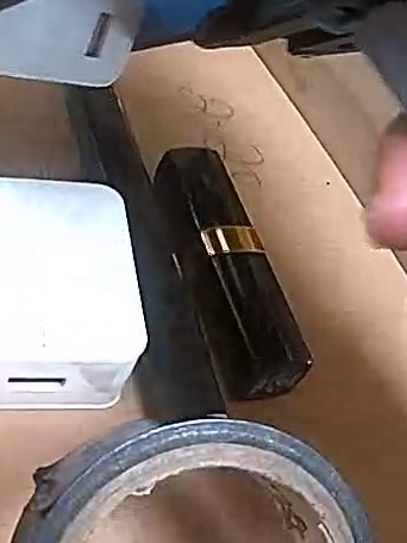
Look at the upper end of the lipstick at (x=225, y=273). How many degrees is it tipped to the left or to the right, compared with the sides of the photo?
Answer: 24° to the left
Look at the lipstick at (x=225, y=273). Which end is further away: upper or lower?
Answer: The upper end
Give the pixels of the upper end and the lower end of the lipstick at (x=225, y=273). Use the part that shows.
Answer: (x=169, y=150) and (x=279, y=397)
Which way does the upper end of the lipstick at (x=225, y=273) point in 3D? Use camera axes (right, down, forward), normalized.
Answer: [-0.35, -0.81, 0.48]
